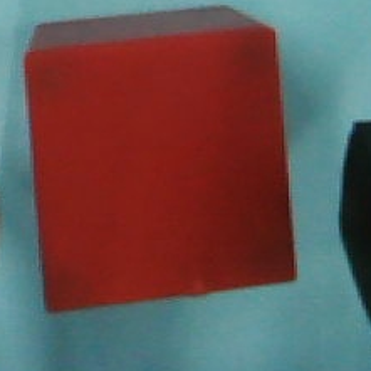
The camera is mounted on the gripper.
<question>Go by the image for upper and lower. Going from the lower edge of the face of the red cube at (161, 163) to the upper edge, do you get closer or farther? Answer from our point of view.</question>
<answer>closer</answer>
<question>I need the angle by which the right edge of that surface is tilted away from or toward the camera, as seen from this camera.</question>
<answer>6° away from the camera</answer>
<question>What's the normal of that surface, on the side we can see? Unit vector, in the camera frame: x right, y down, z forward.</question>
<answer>x=0.13, y=0.24, z=-0.96</answer>
